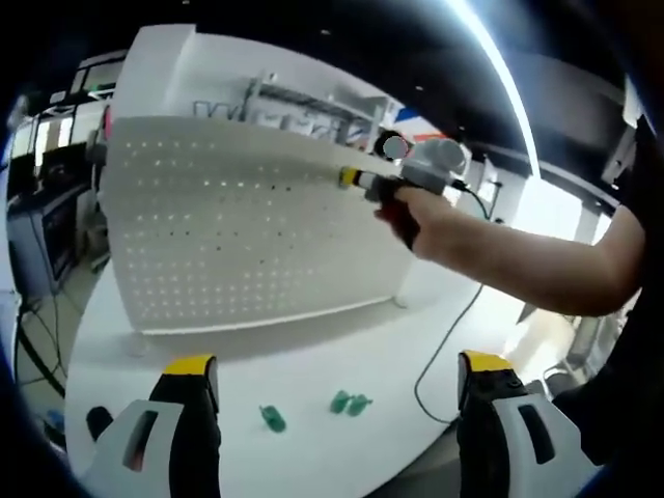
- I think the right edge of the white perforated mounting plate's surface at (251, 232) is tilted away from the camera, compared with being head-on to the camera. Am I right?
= yes
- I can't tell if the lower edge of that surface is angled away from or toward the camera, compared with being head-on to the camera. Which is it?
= away
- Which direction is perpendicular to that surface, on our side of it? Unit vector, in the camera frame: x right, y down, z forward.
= (0.52, 0.44, -0.74)
